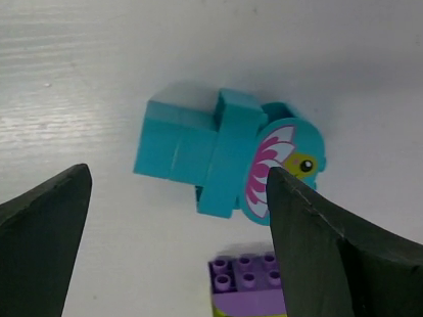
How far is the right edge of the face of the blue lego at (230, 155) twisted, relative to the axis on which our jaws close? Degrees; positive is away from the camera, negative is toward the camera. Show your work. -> Normal (right, down, forward): x=0.10, y=0.37, z=-0.92
Line between the fingertips: x=1.00, y=0.00, z=0.04
Result: 3
